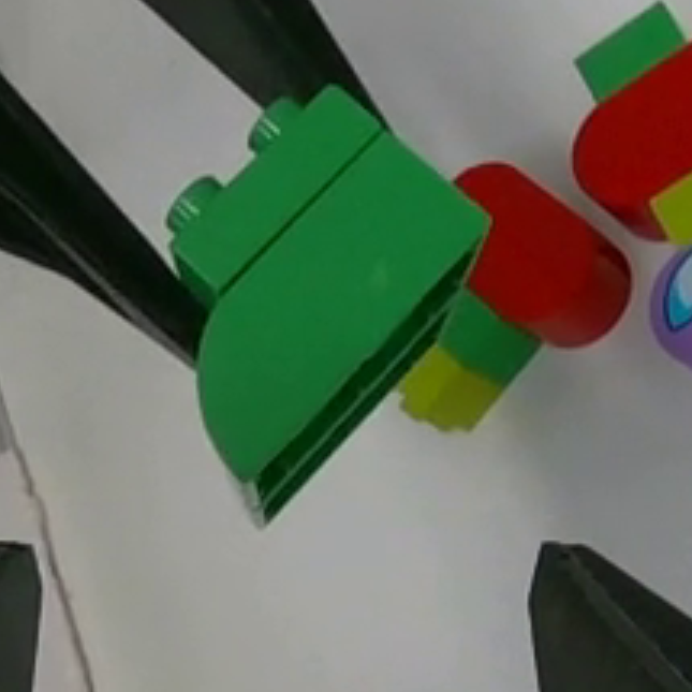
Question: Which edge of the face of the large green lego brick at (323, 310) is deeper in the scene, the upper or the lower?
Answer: the upper edge

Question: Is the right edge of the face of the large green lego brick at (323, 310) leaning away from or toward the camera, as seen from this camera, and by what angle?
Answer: 0 degrees

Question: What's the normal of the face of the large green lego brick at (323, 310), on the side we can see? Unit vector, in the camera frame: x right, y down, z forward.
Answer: (0.02, -0.26, -0.96)

